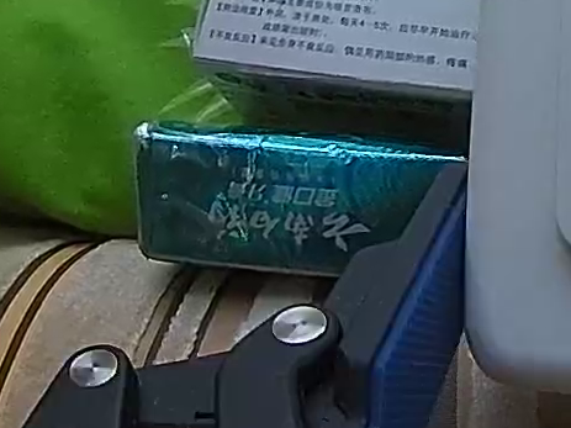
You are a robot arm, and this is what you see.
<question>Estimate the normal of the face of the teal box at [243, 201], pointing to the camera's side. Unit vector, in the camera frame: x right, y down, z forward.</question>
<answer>[-0.30, 0.18, -0.94]</answer>
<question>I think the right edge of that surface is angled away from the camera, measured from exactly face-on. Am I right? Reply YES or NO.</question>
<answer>NO</answer>
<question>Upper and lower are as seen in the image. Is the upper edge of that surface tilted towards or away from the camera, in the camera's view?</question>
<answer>Towards.</answer>
